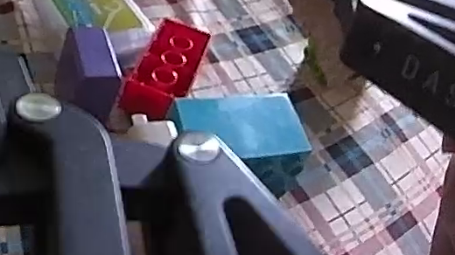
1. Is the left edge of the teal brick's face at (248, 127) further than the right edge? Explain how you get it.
Normal (right, down, forward): [0.36, -0.68, -0.64]
Result: no
